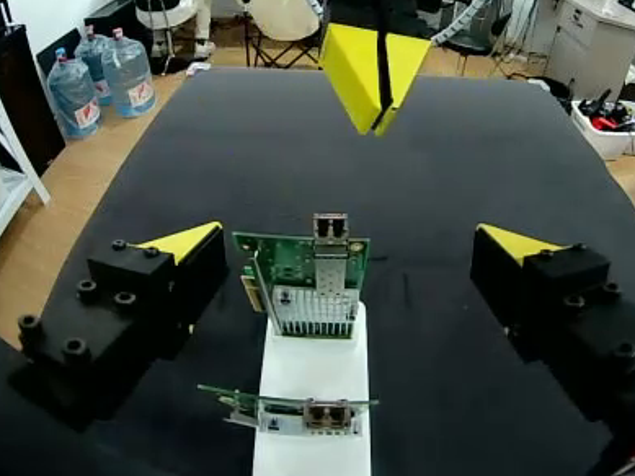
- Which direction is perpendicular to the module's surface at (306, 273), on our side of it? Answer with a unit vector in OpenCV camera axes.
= (-0.09, 0.76, -0.65)
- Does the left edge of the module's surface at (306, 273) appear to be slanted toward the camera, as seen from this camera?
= no
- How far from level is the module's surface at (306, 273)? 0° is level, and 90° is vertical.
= 84°
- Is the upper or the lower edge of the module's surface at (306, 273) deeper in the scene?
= lower
